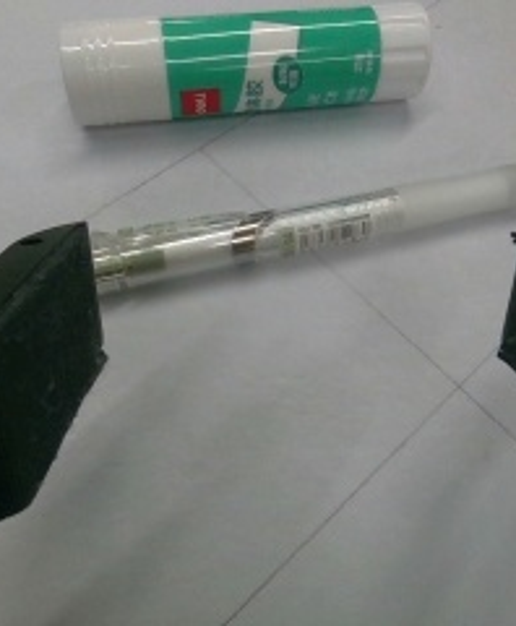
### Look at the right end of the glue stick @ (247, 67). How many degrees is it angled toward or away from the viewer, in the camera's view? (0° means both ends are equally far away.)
Away from the viewer by 6°.

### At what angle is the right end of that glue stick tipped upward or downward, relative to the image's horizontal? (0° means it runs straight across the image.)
Upward by 3°.

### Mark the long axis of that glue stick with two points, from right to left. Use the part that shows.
(429, 57) and (64, 79)

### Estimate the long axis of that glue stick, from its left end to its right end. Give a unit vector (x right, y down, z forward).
x=0.99, y=-0.10, z=0.08

